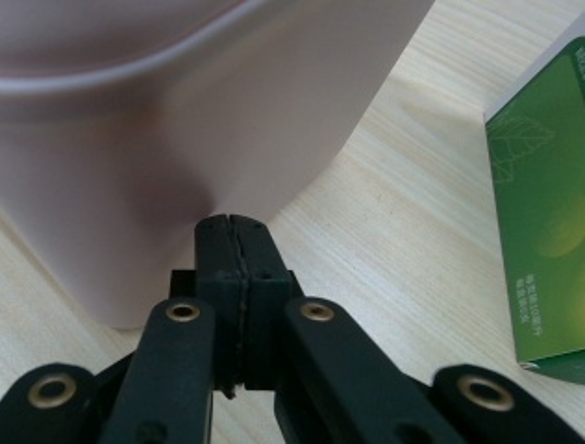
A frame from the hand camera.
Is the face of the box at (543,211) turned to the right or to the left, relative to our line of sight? to the left
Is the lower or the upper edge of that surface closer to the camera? the lower edge
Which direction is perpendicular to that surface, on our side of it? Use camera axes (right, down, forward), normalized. x=-0.96, y=-0.25, z=-0.15
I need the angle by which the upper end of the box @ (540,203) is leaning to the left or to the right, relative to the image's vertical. to the left by 1°
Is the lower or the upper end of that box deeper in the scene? the upper end
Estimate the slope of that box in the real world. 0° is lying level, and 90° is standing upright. 9°
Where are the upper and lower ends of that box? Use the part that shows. (537,28) and (546,376)
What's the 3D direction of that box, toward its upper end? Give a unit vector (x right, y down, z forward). x=0.17, y=-0.91, z=0.38
